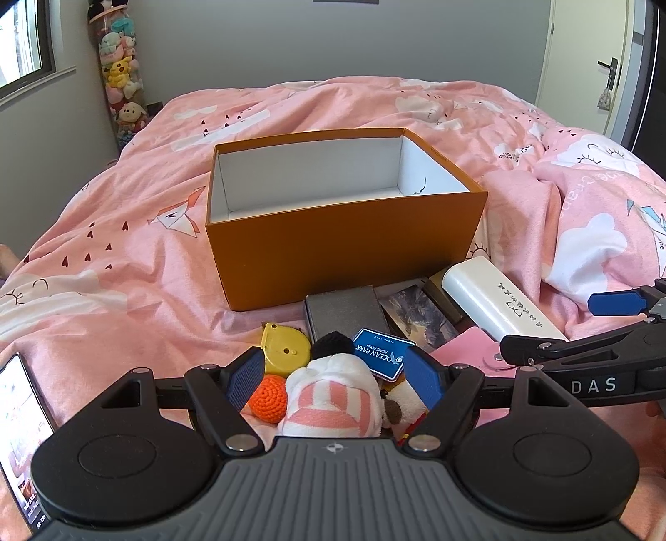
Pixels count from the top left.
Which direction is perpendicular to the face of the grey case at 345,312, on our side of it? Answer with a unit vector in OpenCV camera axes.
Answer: (0.05, -0.68, -0.73)
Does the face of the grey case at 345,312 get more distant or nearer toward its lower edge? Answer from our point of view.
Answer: Nearer.
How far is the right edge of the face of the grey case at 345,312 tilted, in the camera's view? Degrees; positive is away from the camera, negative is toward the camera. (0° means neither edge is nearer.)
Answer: 6
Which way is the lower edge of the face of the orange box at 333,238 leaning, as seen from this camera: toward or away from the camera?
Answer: Away.
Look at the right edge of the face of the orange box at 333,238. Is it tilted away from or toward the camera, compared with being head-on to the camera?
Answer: Away.
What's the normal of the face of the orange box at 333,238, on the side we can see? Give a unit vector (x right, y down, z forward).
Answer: (0.27, 0.64, -0.72)
